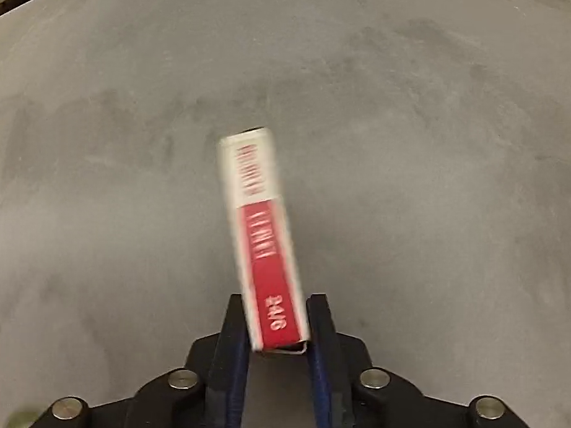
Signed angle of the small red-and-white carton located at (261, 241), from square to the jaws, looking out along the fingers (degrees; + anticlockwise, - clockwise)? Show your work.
Ends: upper (241, 131); lower (282, 349)
Axis, lower to upper (right, down, forward): (-0.19, -0.90, 0.40)
Fingers: (-0.03, -0.27, 0.96)
Result: 14

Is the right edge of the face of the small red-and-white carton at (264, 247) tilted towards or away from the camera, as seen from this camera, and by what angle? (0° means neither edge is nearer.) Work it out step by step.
Normal (right, down, forward): (-0.09, -0.38, -0.92)
Result: Towards by 9 degrees

